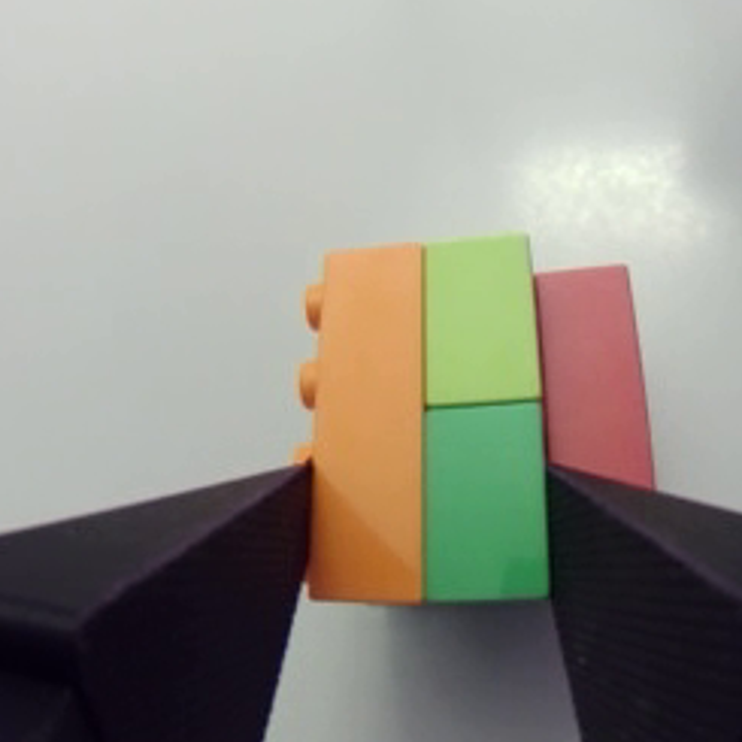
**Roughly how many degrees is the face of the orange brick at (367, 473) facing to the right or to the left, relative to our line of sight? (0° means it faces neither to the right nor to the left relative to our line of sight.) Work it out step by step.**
Normal (right, down, forward): [-0.22, -0.36, -0.91]
Result: 14 degrees left

